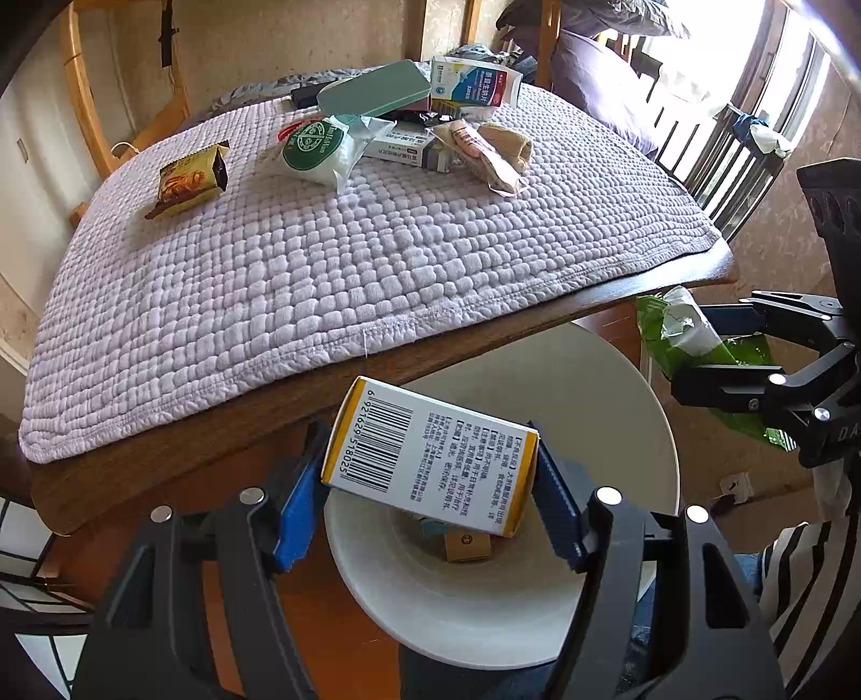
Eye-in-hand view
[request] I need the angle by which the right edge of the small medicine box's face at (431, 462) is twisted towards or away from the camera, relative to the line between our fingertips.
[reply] away by 4 degrees
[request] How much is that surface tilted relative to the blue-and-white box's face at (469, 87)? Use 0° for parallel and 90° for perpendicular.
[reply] 82 degrees
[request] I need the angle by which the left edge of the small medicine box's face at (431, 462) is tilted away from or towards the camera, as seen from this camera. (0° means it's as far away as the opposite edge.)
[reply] towards by 6 degrees
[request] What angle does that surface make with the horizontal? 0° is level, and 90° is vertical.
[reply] 4 degrees
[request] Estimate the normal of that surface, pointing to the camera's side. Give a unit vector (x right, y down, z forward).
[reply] (0.10, -0.41, -0.91)
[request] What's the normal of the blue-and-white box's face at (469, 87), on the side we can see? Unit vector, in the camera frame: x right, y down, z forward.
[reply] (0.10, 0.85, -0.52)
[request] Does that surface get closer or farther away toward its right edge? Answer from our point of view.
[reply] farther away
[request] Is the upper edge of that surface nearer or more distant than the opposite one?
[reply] nearer
